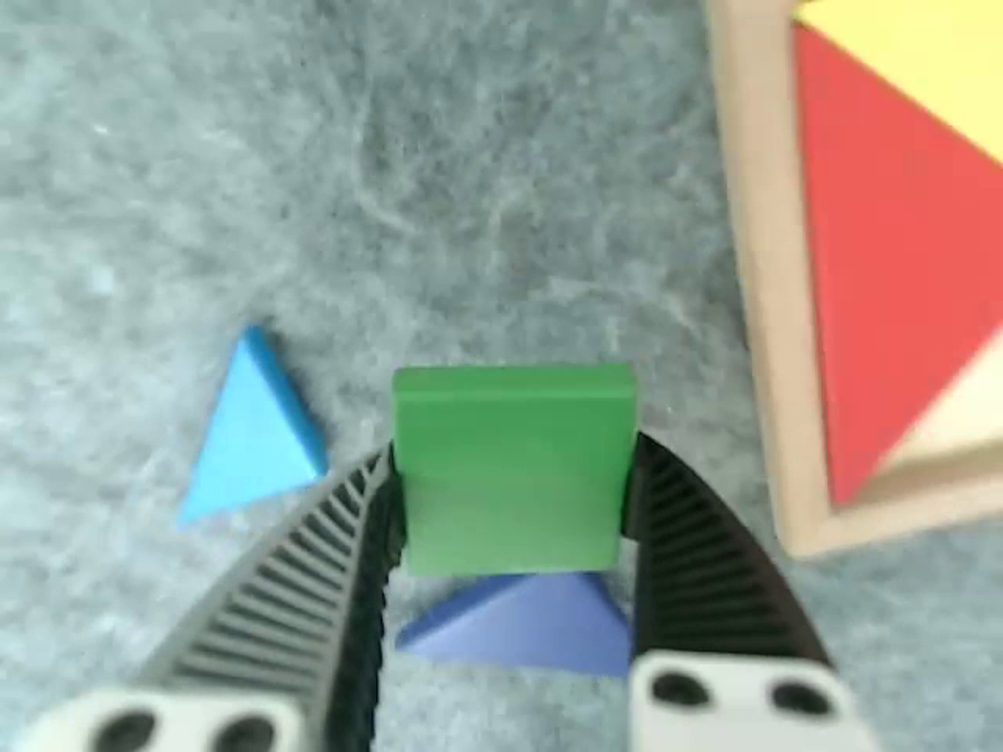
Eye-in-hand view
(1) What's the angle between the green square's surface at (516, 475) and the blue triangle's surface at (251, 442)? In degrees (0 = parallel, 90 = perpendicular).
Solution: 3°
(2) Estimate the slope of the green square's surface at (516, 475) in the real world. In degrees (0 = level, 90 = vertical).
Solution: 1°
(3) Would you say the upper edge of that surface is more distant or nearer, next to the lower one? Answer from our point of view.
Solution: Nearer
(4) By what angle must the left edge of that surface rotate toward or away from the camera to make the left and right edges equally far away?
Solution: Turn it 3° away from the camera
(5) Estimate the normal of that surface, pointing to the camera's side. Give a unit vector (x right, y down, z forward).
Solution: [0.03, 0.45, -0.89]
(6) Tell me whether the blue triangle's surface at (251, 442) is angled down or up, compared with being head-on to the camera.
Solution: Down
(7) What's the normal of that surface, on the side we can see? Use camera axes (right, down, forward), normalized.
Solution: [0.01, 0.42, -0.91]
